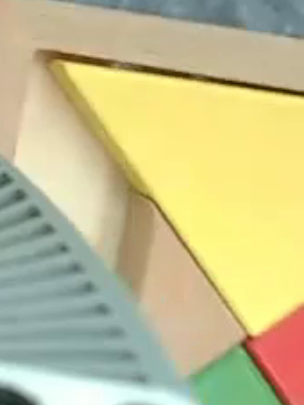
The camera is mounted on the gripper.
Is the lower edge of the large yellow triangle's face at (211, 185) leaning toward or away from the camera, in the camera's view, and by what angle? Away from the camera by 14 degrees
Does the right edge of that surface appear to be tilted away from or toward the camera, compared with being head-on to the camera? Away from the camera
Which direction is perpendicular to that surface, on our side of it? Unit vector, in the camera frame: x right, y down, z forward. (0.45, 0.24, -0.86)
